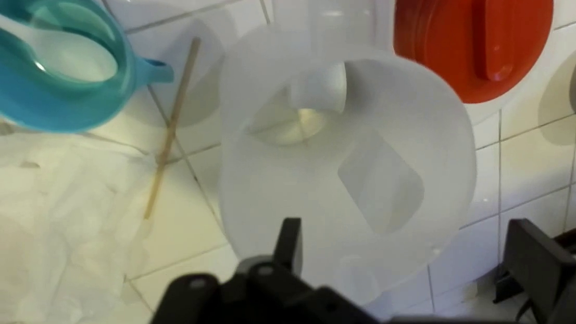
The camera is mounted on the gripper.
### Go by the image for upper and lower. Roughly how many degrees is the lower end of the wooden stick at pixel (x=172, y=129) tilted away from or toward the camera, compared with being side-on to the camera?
22° away

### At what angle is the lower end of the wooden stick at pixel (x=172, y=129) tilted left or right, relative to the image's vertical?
15° left

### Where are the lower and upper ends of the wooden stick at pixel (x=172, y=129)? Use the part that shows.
(x=147, y=219) and (x=197, y=37)

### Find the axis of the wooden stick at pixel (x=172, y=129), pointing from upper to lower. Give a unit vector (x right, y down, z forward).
(-0.35, 0.87, 0.34)

